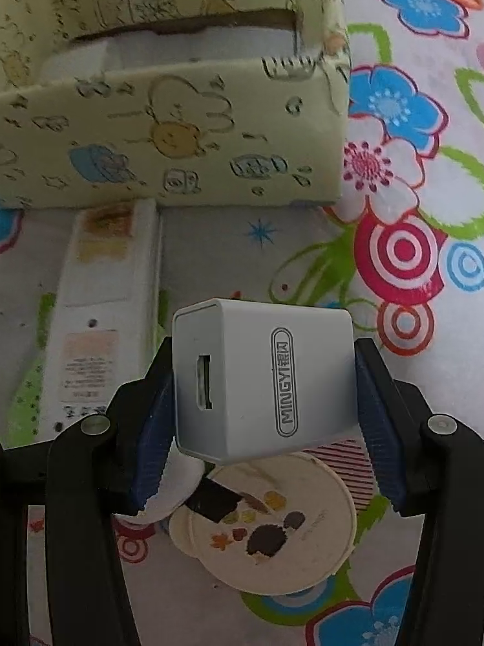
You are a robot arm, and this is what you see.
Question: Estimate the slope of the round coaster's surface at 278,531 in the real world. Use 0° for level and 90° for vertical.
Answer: 2°

